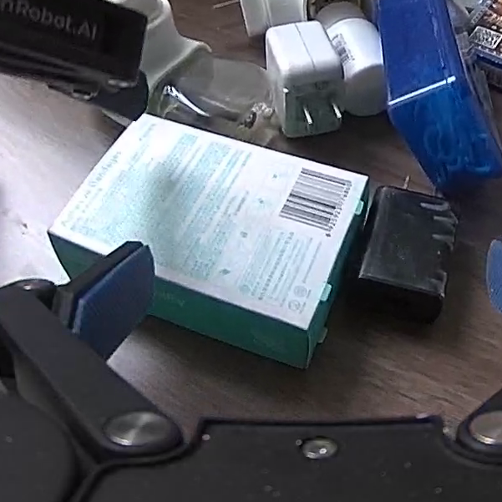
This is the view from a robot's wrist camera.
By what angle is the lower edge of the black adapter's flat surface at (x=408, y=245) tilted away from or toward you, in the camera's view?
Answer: 34° toward
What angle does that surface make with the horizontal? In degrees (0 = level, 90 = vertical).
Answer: 2°
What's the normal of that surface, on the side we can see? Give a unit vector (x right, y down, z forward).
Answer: (-0.04, -0.55, -0.83)
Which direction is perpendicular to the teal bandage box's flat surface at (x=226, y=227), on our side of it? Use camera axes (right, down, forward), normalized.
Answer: (-0.07, -0.55, -0.83)
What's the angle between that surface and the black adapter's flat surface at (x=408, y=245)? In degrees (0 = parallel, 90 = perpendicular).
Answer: 2°
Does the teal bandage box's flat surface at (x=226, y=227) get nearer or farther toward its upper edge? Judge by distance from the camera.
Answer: farther
